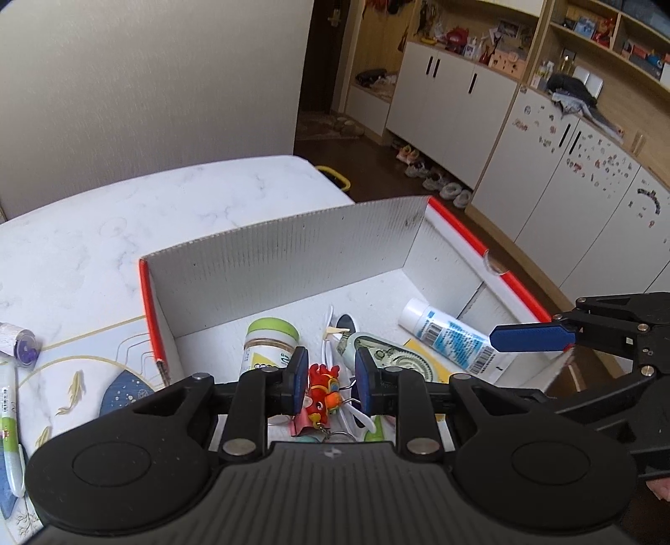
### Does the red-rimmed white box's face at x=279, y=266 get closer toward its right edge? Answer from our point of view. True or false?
False

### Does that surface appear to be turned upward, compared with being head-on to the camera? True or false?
False

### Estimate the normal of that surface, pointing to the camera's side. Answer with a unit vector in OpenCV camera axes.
(0.49, 0.65, -0.58)

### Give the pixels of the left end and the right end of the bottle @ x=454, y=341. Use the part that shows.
x=404, y=307 and x=503, y=375

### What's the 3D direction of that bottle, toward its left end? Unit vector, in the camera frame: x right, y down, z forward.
(-0.79, -0.53, 0.31)

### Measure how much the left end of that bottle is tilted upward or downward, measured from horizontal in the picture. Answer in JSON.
{"direction": "up", "degrees": 34}

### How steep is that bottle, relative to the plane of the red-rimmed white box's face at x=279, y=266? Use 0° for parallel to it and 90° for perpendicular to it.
66°

